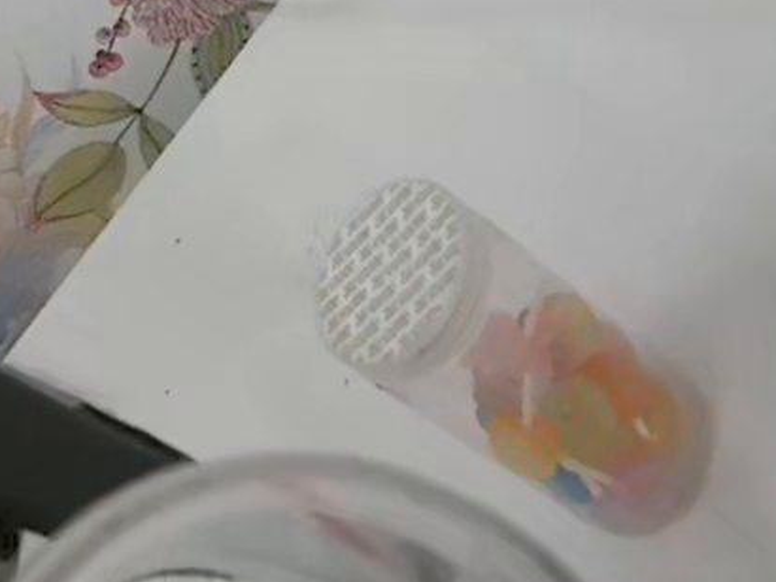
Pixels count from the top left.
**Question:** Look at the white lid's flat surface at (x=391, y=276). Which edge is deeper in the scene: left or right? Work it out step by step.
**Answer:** Normal (right, down, forward): [-0.63, -0.43, -0.64]
Result: the left edge

